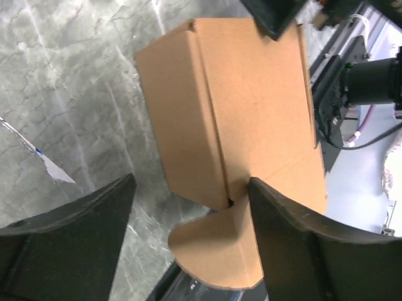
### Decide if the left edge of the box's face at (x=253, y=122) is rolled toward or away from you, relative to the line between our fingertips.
Toward me

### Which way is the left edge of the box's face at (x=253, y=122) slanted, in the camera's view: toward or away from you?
Toward me

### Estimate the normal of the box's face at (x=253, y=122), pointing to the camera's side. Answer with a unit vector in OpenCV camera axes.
x=0.61, y=0.04, z=-0.79

